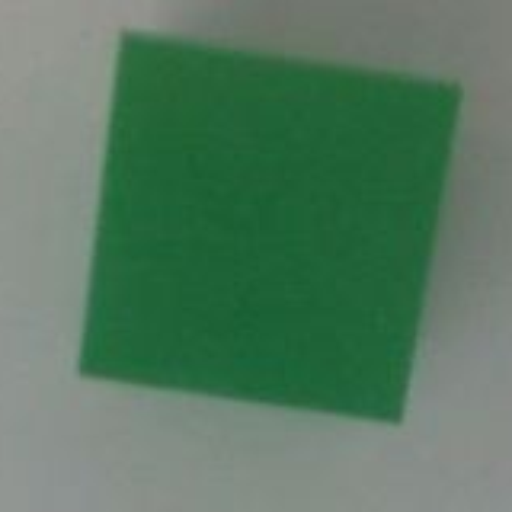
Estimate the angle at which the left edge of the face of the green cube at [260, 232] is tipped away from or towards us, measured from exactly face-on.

Towards us by 1 degree.

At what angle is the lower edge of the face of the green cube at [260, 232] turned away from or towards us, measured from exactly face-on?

Towards us by 2 degrees.

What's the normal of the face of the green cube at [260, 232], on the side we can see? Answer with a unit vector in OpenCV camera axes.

[0.01, -0.02, -1.00]

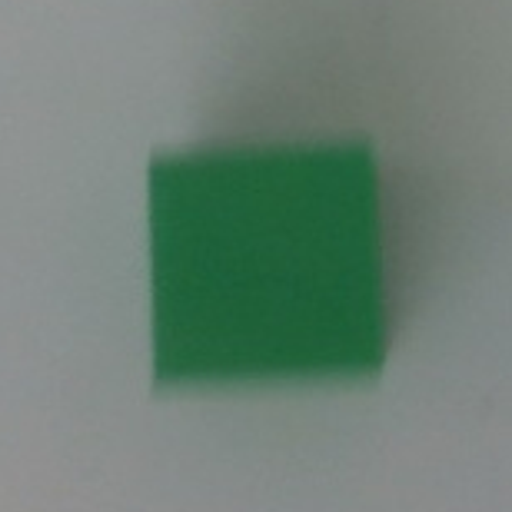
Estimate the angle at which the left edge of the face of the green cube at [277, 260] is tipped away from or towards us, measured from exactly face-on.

Away from us by 5 degrees.

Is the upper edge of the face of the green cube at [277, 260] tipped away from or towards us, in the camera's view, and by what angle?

0 degrees.

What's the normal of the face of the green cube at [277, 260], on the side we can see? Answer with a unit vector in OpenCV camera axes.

[-0.11, -0.01, -0.99]

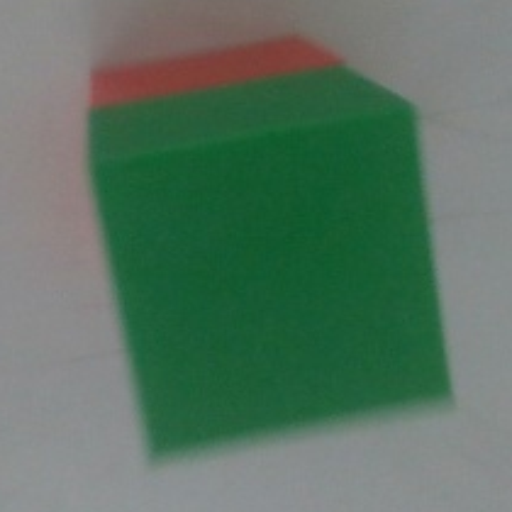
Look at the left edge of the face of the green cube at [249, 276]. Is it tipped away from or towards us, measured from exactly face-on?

Towards us.

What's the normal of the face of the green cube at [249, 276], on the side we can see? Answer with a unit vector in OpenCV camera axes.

[0.20, 0.35, -0.91]

